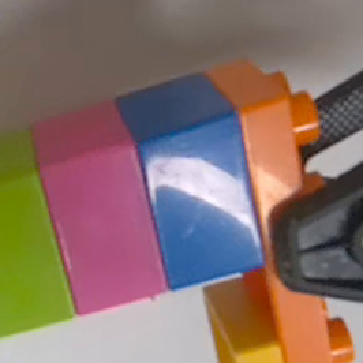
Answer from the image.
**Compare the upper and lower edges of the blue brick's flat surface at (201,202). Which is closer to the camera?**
Upper

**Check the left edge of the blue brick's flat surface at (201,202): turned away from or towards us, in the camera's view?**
Towards

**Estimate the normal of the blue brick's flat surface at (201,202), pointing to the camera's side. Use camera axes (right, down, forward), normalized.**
x=0.36, y=0.22, z=-0.91

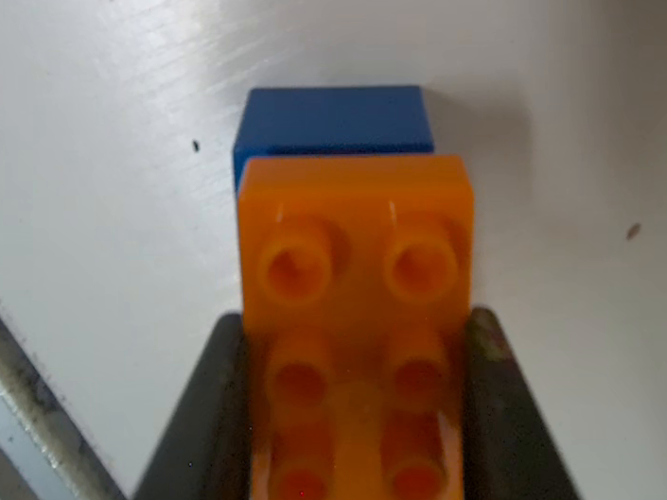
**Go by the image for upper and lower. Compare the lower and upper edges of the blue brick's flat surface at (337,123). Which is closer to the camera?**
Lower

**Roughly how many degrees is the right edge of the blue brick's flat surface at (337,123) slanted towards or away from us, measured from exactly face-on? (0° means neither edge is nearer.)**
2° towards

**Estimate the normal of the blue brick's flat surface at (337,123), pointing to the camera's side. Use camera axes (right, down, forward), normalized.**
x=-0.02, y=-0.78, z=-0.62

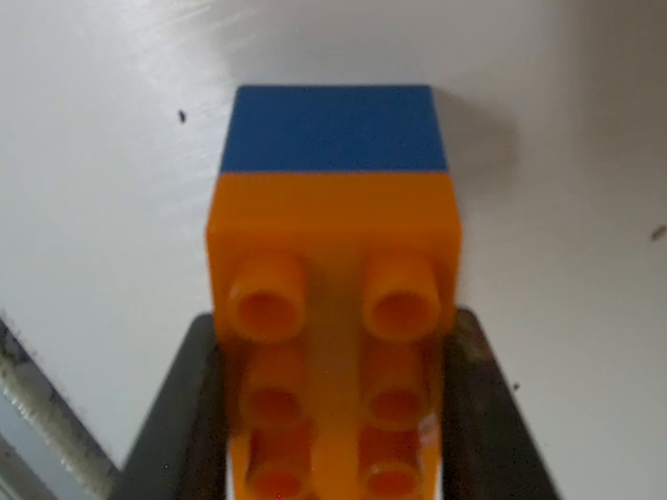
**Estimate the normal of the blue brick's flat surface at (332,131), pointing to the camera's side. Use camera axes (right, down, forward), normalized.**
x=0.03, y=-0.68, z=-0.73

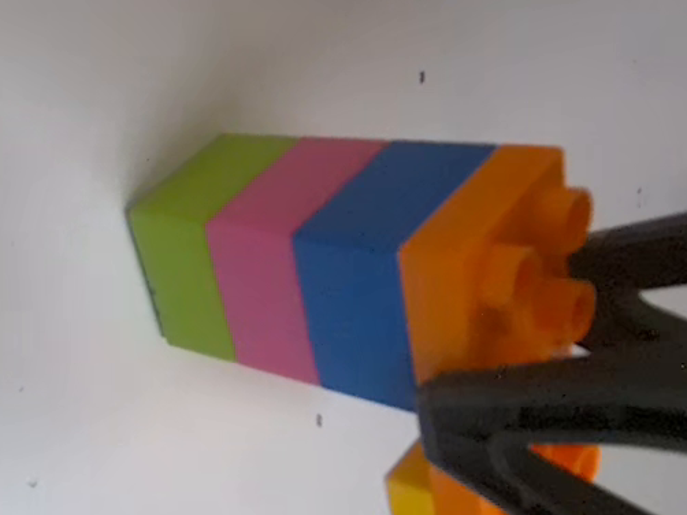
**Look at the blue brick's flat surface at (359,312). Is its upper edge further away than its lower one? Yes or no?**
No

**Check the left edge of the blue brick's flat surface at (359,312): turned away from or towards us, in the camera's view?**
Away

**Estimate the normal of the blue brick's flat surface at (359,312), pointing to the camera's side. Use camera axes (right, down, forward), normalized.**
x=-0.38, y=0.55, z=-0.74

